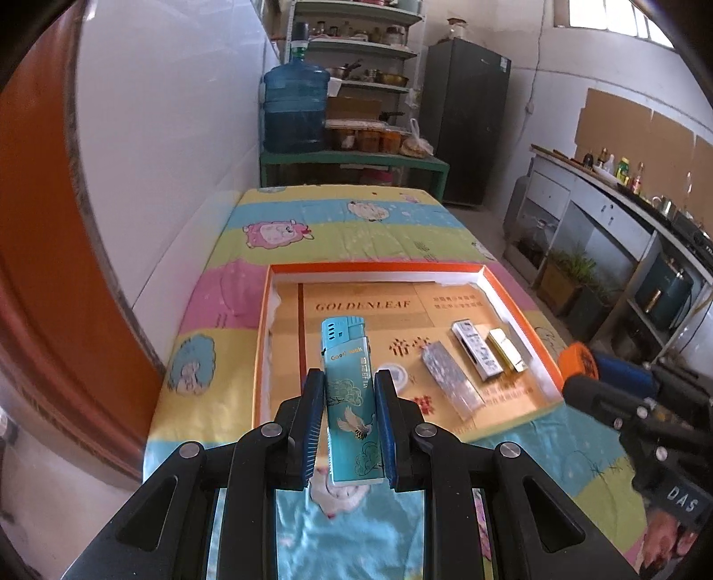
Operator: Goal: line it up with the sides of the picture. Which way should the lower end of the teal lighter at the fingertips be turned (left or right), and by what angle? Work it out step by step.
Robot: Ends: lower (x=357, y=485); upper (x=341, y=316)
Result: turn it left by 5 deg
